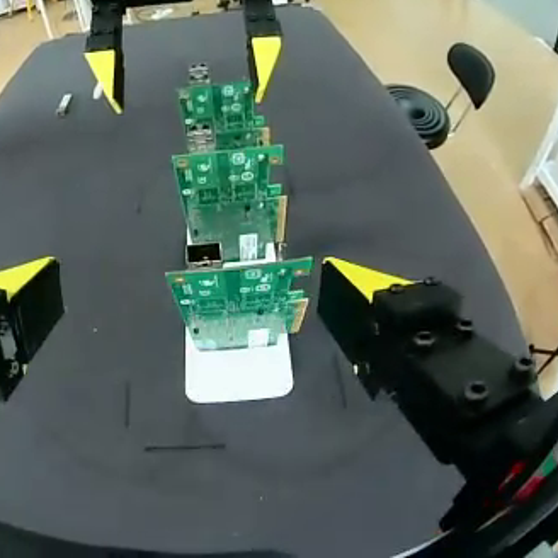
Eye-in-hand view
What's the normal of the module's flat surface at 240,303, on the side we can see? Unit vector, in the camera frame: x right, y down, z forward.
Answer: (0.15, 0.87, -0.48)
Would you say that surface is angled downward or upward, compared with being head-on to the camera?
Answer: down
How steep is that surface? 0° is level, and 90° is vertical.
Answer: 89°
